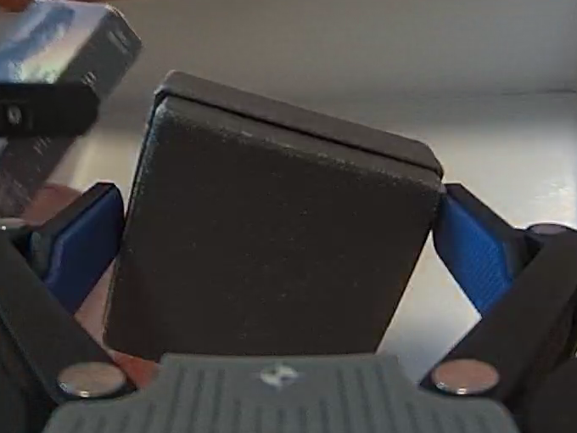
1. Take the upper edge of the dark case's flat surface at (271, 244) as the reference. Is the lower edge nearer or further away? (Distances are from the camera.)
Further away.
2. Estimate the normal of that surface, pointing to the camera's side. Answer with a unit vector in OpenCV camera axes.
(0.06, 0.37, -0.93)
